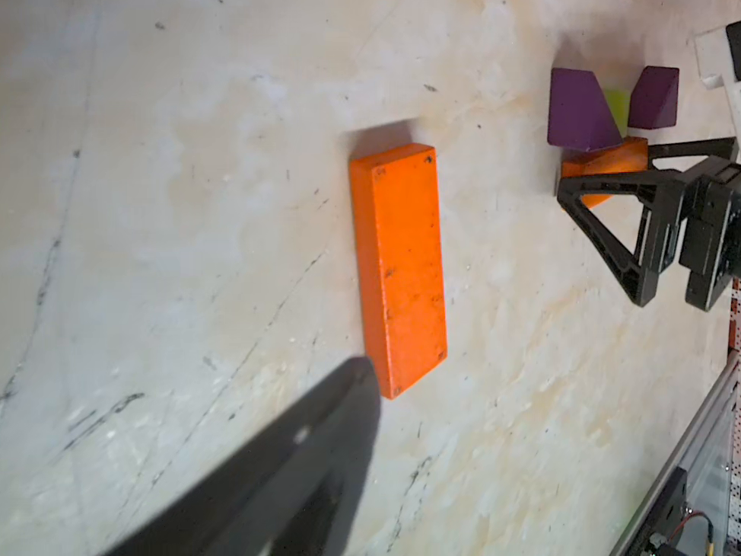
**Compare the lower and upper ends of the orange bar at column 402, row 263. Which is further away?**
The lower end.

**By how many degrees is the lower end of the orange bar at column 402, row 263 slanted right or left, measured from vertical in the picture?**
Right by 5°.

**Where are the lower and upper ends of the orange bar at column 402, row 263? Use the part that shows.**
column 412, row 392 and column 392, row 146

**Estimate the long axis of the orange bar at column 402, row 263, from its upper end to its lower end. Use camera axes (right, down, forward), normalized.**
[0.14, 0.89, 0.44]

